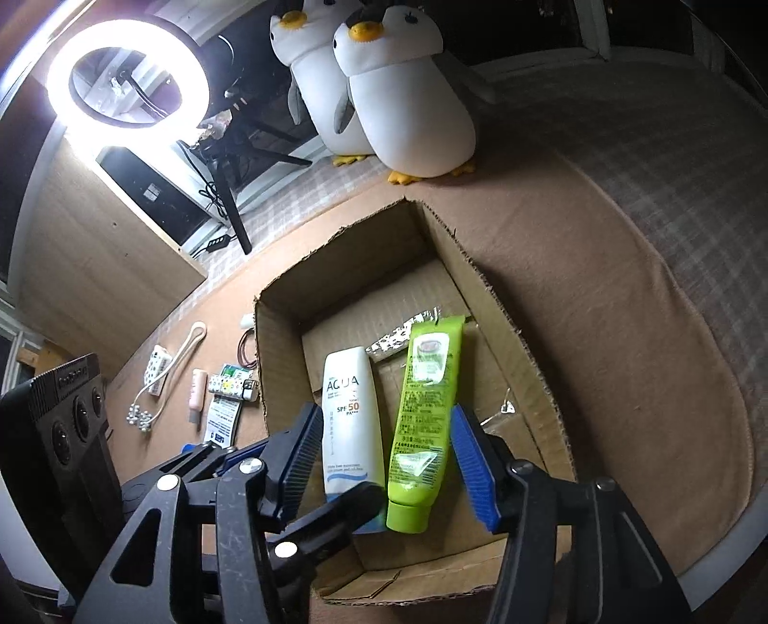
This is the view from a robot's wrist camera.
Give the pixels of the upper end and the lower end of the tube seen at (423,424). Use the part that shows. (438,313) and (404,532)
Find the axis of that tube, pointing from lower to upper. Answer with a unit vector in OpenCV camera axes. (0.18, -0.84, 0.50)
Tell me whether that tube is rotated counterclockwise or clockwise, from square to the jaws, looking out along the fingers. clockwise
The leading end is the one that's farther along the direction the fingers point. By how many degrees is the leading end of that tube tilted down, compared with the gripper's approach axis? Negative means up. -48
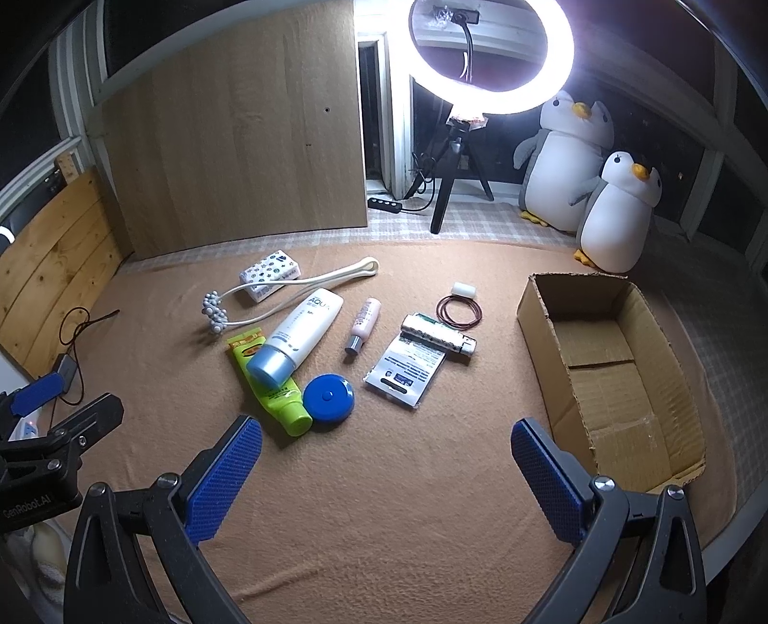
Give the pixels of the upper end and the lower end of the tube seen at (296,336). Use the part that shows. (334,291) and (260,383)
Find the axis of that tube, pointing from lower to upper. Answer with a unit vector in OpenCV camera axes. (0.36, -0.59, 0.72)
